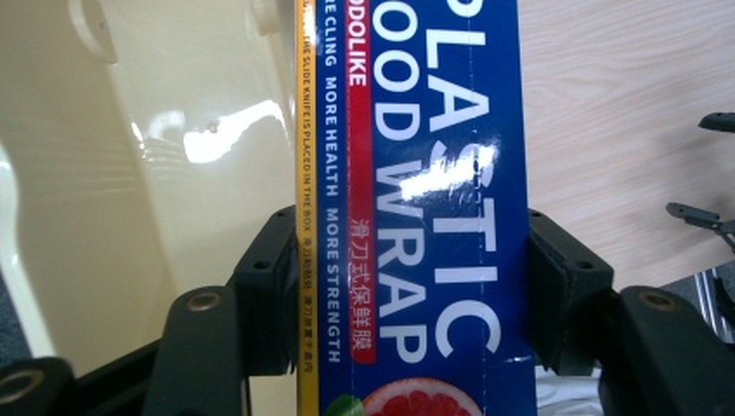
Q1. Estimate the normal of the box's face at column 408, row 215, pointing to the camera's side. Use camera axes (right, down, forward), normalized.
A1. (0.08, -0.11, -0.99)

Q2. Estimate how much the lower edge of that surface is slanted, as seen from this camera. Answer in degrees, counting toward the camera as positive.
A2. 6

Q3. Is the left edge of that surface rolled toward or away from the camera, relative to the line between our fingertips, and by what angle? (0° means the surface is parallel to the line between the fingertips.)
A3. 5 deg toward

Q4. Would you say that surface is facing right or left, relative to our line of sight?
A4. Right

